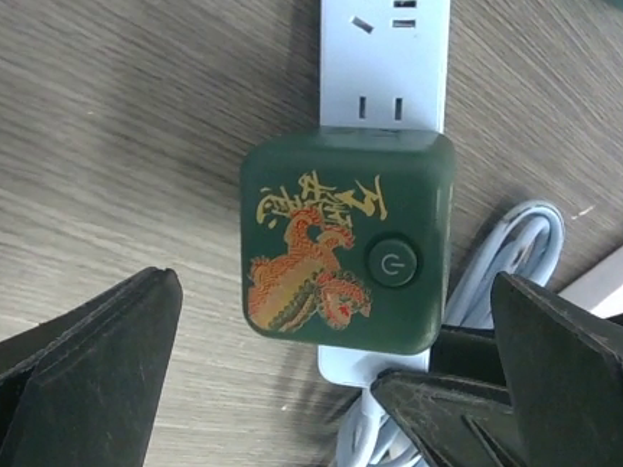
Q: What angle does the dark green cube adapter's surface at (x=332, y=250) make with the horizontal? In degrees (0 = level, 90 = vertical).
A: 47 degrees.
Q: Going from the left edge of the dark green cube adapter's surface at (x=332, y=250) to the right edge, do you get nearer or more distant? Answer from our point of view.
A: Nearer.
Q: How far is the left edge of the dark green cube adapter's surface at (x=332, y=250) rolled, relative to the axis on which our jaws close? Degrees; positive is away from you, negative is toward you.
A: 13
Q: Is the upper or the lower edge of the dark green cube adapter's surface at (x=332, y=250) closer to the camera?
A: Upper.
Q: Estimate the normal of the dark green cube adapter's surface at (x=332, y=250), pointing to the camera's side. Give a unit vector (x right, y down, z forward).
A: (-0.27, 0.23, -0.94)
